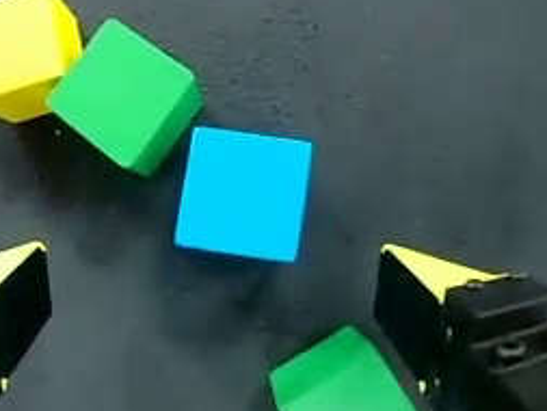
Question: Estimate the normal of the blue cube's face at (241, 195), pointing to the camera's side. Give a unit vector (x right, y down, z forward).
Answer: (0.08, -0.03, -1.00)

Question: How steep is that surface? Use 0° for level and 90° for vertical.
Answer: 1 degree.

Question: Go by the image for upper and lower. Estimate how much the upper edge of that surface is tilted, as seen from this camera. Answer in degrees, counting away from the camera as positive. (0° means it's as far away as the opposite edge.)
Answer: 3

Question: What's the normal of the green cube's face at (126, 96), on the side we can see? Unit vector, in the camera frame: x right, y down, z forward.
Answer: (0.09, -0.01, -1.00)

